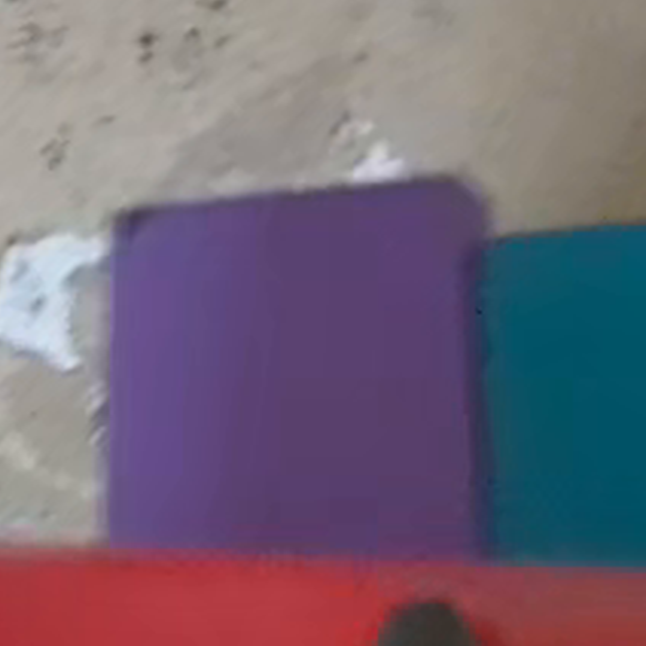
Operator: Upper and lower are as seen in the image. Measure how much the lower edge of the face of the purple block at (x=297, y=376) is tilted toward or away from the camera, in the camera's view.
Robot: 5 degrees toward the camera
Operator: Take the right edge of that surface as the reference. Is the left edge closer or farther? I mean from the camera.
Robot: Farther
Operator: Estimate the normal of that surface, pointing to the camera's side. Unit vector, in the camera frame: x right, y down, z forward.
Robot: [-0.26, -0.10, -0.96]
